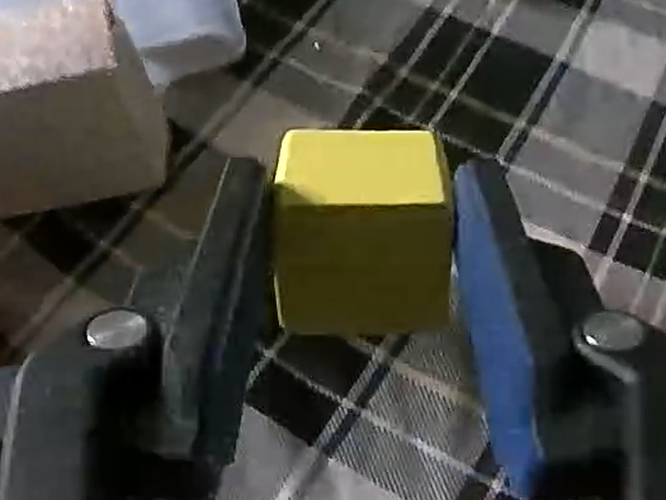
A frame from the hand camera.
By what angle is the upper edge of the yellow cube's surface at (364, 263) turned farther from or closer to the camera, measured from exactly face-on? 39° closer to the camera.
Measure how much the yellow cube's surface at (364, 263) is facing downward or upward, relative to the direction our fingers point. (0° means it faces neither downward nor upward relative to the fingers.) 4° downward.
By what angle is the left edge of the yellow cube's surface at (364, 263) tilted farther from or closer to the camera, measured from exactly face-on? 2° closer to the camera.
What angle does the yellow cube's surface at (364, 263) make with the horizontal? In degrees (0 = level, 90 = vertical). 66°.
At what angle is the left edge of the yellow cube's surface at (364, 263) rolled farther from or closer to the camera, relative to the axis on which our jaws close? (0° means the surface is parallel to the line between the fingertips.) 1° closer to the camera.
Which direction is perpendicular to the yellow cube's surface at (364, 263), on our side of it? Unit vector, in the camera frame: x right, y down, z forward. [0.00, 0.62, -0.78]
